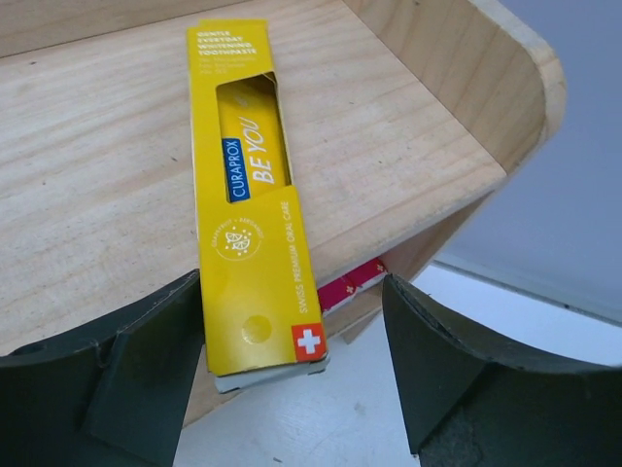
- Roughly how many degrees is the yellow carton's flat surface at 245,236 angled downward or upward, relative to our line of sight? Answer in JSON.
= {"direction": "up", "degrees": 28}
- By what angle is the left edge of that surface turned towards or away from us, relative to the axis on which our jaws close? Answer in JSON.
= {"direction": "towards", "degrees": 4}
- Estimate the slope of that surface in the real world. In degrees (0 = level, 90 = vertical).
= 3°
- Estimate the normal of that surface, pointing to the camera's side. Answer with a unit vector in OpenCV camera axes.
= [0.07, -0.48, -0.88]
